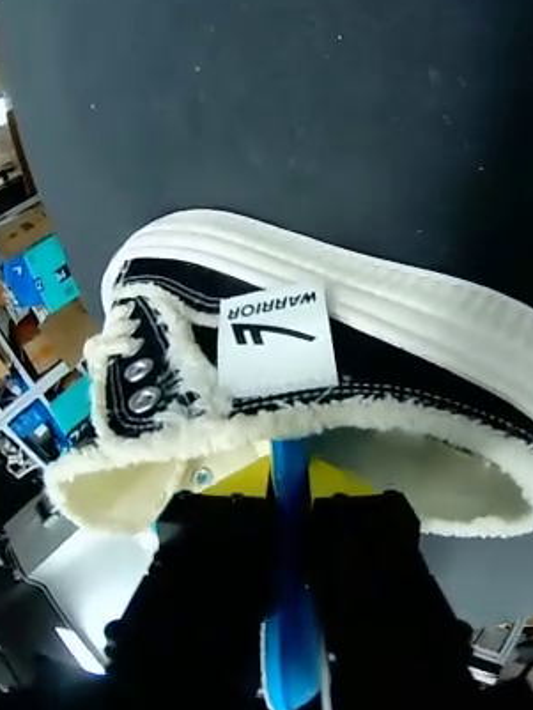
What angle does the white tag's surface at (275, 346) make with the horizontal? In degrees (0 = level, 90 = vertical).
73 degrees
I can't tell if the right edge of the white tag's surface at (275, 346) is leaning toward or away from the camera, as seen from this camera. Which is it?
toward
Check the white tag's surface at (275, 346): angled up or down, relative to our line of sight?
up
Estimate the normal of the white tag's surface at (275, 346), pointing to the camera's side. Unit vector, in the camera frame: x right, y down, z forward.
[-0.25, -0.45, -0.86]
